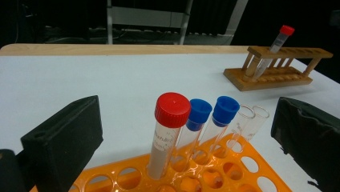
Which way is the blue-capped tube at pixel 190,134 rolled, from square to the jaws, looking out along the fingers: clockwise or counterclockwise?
CW

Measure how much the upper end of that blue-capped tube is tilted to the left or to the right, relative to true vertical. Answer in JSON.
{"direction": "left", "degrees": 1}

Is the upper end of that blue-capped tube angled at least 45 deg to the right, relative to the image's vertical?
nope

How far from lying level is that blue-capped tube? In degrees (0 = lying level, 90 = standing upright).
89 deg

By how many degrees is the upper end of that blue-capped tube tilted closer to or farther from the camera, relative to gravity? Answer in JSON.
{"direction": "closer", "degrees": 1}

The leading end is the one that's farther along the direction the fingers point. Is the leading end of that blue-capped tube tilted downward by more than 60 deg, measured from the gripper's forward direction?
yep

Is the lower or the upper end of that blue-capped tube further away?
lower

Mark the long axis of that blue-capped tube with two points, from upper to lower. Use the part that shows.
203,100 and 177,171

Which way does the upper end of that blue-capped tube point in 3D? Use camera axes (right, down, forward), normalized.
[0.16, -0.77, -0.62]

